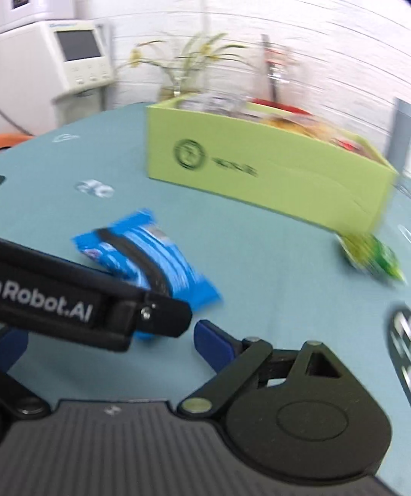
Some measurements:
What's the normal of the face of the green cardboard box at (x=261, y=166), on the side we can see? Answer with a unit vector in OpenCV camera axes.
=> (-0.30, 0.55, -0.78)
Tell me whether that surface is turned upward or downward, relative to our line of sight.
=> downward
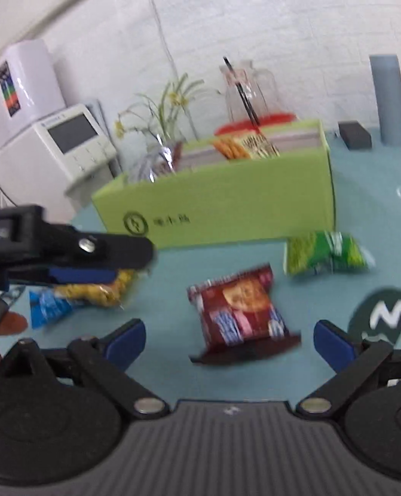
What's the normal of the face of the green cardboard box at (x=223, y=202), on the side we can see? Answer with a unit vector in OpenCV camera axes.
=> (-0.33, 0.58, -0.74)
